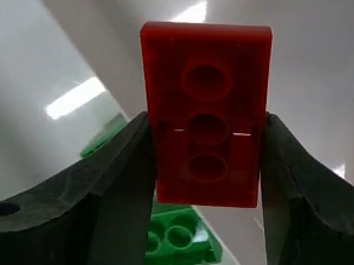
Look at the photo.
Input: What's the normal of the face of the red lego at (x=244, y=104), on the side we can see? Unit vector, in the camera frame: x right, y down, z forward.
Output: (-0.15, 0.61, -0.78)
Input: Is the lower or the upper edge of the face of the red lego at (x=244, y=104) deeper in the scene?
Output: The lower edge
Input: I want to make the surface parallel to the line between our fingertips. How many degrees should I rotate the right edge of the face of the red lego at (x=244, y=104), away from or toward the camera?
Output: Turn it 3° away from the camera
